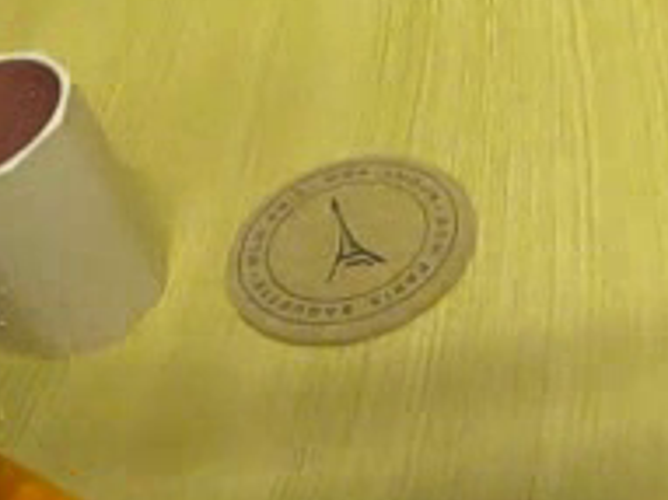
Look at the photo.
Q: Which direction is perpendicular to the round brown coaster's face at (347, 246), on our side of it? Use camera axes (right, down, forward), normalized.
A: [-0.27, -0.61, -0.74]
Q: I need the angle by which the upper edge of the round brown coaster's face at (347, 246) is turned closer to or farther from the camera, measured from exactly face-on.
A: Farther by 40 degrees
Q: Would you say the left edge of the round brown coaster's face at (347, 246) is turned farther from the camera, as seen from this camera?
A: Yes
